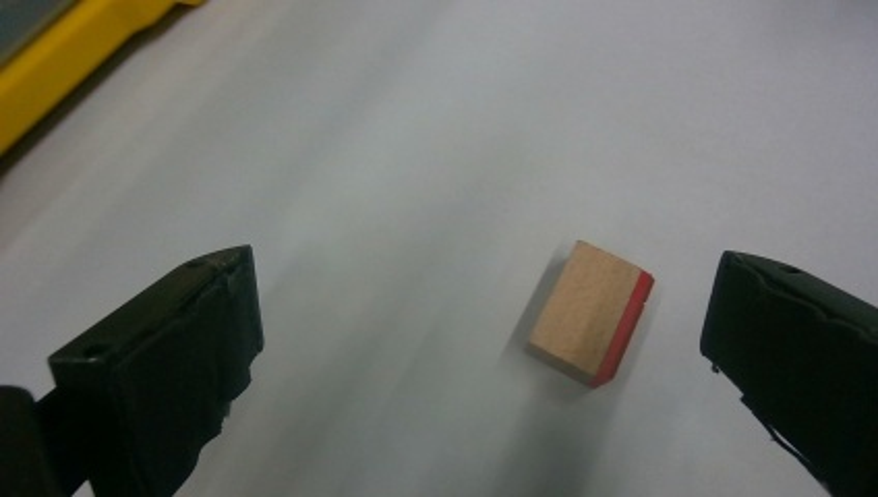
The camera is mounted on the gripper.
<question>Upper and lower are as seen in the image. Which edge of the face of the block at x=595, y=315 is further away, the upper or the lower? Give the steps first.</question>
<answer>Normal (right, down, forward): [-0.08, -0.41, -0.91]
Result: The upper edge</answer>
